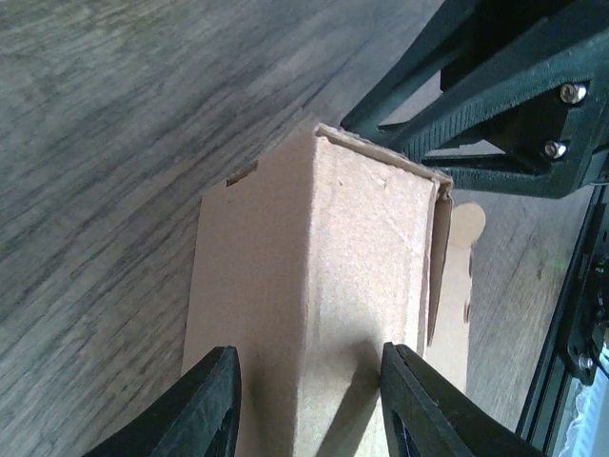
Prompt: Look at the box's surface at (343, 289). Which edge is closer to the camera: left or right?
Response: left

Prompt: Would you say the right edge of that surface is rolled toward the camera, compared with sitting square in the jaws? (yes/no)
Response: no

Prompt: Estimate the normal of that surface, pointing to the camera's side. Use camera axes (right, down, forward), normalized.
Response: x=0.54, y=-0.07, z=-0.84

